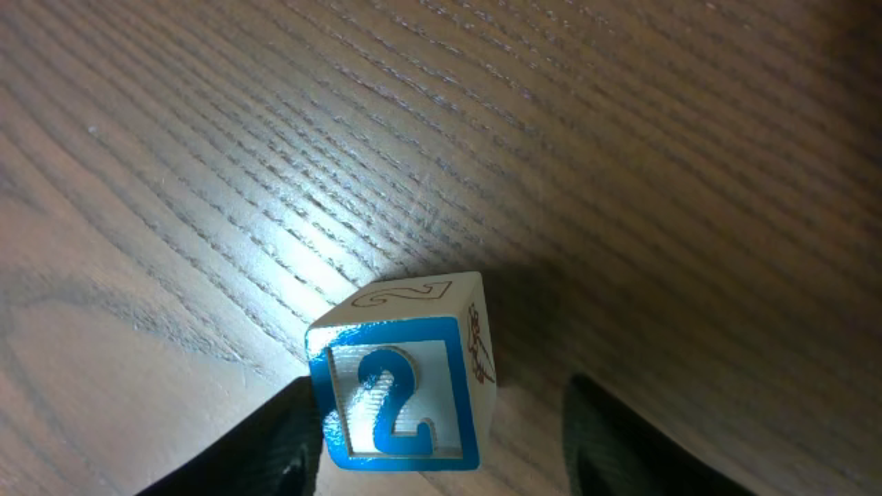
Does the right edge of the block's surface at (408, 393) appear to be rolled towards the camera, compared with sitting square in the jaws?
yes
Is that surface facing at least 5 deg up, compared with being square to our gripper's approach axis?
yes
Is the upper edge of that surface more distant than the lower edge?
no
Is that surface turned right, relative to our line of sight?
no
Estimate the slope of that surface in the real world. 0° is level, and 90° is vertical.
1 deg
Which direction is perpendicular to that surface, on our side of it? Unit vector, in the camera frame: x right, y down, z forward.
(-0.21, 0.18, -0.96)
